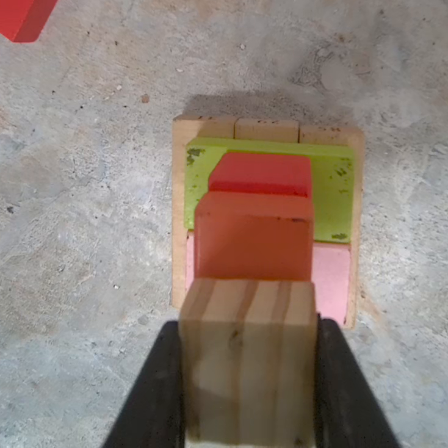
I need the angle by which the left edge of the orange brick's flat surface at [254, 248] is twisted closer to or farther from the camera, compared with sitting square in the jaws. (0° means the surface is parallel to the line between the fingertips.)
5 deg farther
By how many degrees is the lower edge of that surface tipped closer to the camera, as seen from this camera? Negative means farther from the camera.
-18
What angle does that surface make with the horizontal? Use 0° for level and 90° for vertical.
8 deg
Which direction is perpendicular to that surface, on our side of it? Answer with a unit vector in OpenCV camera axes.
[-0.14, 0.26, -0.96]
